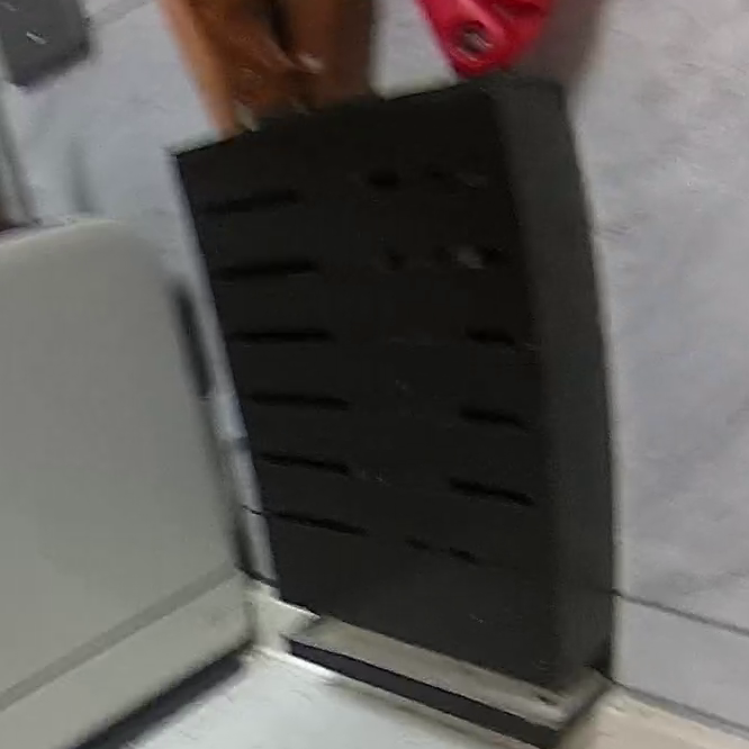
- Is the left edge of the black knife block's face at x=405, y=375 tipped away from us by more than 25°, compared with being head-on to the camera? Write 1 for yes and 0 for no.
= 1
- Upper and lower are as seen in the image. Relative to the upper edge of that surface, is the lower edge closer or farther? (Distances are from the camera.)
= Farther
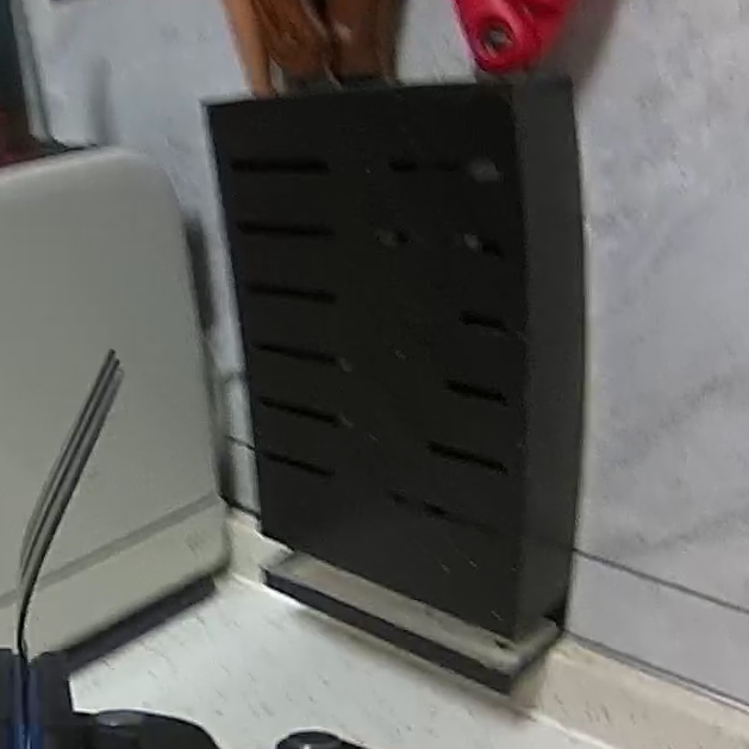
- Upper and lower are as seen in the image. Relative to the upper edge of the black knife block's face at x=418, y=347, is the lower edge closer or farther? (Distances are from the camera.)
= Farther
